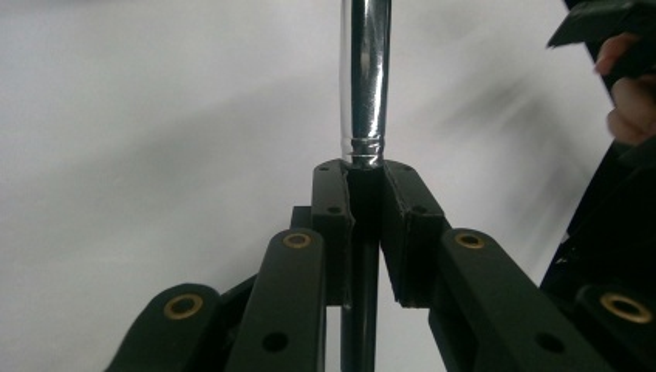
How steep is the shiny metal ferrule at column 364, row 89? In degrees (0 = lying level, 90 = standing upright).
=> 20°.
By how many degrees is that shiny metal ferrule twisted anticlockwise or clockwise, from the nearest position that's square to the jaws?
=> 1° clockwise.
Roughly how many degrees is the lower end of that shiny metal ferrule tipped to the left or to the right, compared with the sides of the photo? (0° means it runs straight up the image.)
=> 2° to the left.
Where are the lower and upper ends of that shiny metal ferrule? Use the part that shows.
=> column 361, row 167 and column 368, row 0
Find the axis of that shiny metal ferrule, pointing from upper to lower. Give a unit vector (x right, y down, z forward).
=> (-0.02, 0.99, 0.16)
